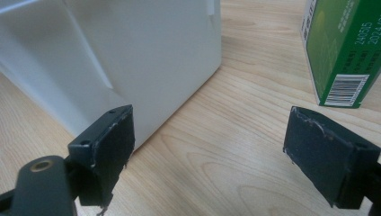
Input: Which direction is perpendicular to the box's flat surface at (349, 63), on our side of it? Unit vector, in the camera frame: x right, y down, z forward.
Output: x=-0.30, y=0.71, z=-0.64
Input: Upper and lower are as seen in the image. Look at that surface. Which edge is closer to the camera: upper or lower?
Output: upper
